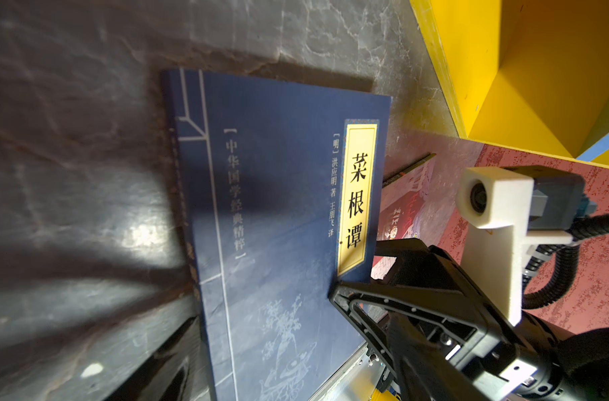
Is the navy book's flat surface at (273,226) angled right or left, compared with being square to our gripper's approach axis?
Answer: Right.
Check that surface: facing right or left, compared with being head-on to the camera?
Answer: Right.
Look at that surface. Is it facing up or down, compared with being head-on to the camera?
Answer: Down.
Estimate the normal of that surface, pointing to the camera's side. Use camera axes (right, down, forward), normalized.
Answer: (0.68, 0.24, -0.69)
